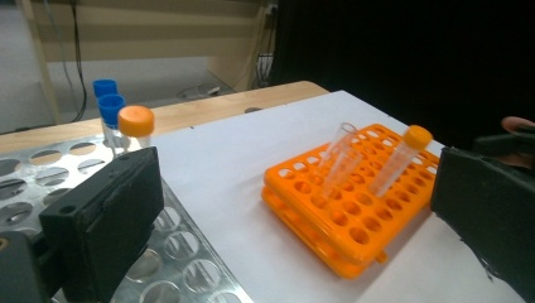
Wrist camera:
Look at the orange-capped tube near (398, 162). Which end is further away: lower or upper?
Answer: the lower end
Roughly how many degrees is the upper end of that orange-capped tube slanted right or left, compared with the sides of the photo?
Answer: 38° right
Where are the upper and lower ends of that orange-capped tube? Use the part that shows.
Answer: (424, 129) and (373, 194)
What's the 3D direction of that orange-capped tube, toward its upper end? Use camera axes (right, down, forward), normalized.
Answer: [0.18, -0.68, -0.71]
